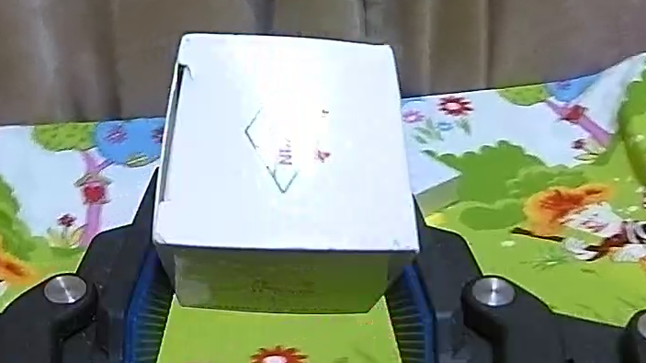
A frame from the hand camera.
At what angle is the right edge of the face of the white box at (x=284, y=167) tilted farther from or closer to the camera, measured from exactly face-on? 3 deg farther
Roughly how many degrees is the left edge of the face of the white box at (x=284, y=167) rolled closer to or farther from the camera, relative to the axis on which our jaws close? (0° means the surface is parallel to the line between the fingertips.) 1 deg closer
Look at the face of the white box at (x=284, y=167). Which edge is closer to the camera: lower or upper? lower
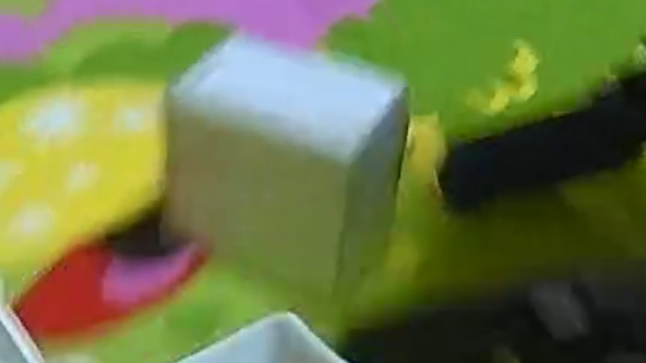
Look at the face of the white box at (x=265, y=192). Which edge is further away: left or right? left
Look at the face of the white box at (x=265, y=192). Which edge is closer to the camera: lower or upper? upper
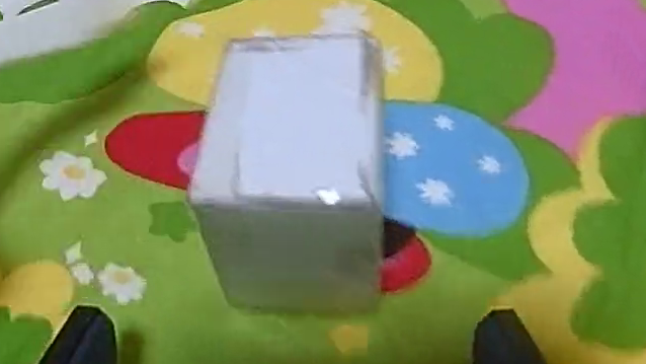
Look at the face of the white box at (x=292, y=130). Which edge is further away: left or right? left
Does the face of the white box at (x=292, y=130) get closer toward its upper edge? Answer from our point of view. no
